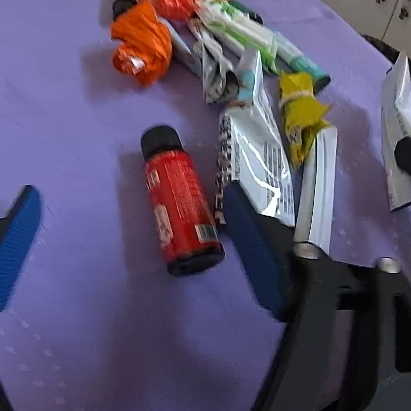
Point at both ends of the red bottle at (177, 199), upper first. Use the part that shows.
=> (156, 125) and (198, 273)
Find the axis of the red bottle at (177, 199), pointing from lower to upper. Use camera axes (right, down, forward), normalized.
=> x=-0.29, y=-0.84, z=0.46
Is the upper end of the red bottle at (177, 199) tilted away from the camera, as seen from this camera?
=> Yep
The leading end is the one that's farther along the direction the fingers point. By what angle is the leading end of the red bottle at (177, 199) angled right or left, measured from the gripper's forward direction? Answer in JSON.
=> {"direction": "left", "degrees": 9}
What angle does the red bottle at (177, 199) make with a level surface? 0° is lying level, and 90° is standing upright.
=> 4°
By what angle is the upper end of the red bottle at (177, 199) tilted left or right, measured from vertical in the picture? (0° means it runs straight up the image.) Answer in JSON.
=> {"direction": "left", "degrees": 16}
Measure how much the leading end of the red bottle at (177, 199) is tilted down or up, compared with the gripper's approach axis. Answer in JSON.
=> {"direction": "up", "degrees": 26}
